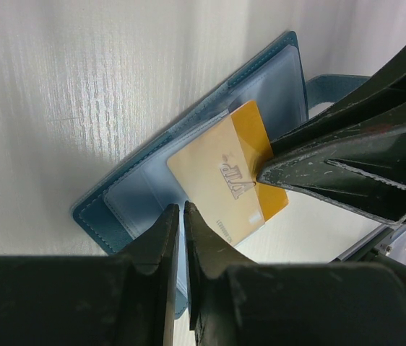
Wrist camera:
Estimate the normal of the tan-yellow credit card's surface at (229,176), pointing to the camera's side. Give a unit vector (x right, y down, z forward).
x=0.48, y=0.38, z=-0.79
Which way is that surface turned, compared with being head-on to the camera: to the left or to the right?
Right
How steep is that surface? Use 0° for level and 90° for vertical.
12°
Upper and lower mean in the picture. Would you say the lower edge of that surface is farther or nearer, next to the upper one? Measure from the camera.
Farther
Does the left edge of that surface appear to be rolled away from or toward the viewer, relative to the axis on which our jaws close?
Toward
